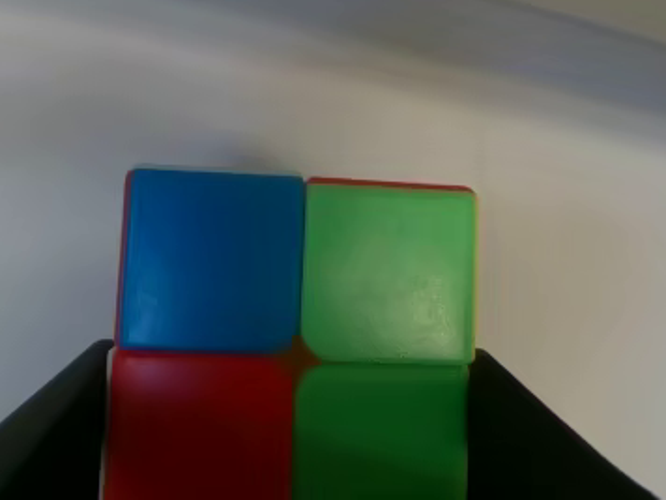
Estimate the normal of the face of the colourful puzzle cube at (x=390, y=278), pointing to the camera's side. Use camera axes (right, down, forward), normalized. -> (0.13, -0.04, -0.99)
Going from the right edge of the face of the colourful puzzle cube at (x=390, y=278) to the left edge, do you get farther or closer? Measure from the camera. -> closer
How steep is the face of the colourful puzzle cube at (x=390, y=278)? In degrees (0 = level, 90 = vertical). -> 21°
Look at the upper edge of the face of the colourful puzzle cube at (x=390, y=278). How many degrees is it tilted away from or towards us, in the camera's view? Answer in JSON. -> {"direction": "none", "degrees": 0}
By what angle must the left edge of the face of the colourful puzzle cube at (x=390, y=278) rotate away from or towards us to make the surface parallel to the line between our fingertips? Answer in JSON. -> {"turn": "away", "degrees": 4}
